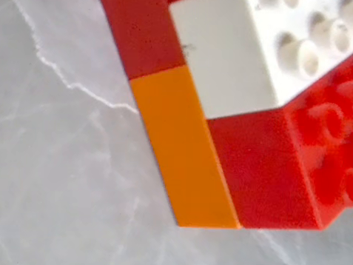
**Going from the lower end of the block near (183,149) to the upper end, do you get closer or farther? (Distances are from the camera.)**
Closer.

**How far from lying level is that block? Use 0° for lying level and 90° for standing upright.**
1 degree.

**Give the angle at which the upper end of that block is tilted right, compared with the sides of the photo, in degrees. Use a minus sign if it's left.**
-18

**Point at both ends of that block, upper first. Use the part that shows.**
(157,68) and (210,233)

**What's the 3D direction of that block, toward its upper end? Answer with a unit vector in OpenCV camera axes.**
[-0.29, -0.93, -0.24]

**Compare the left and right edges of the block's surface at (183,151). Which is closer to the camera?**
Right.

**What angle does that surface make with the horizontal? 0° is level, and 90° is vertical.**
87 degrees.

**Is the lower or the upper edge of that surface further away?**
Lower.

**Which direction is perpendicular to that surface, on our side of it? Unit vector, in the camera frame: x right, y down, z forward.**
[-0.46, 0.36, -0.81]

